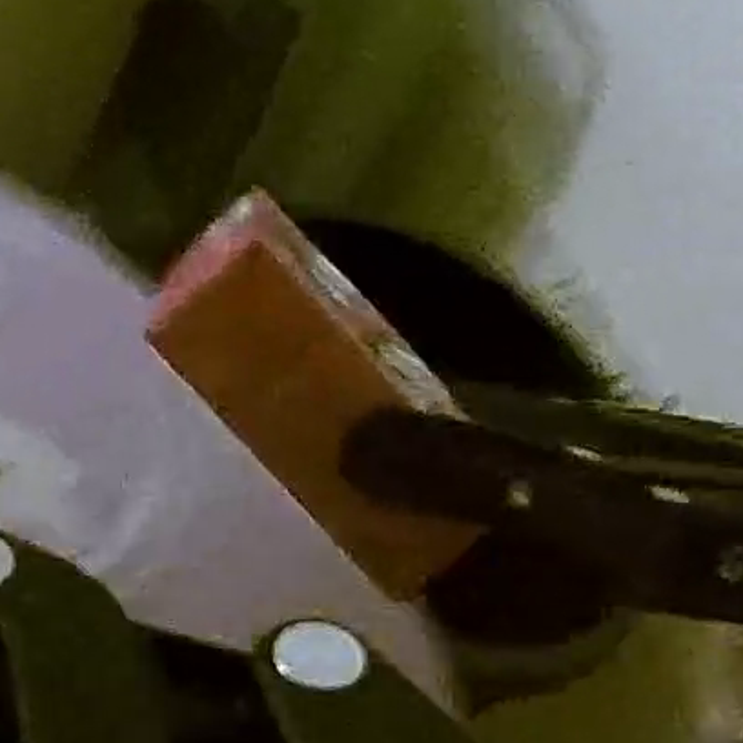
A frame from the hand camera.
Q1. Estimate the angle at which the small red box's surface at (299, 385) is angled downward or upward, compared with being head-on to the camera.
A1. Downward by 19 degrees

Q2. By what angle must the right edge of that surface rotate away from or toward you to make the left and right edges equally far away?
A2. 0 degrees

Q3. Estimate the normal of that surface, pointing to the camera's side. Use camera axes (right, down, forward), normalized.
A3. x=0.07, y=0.31, z=-0.95

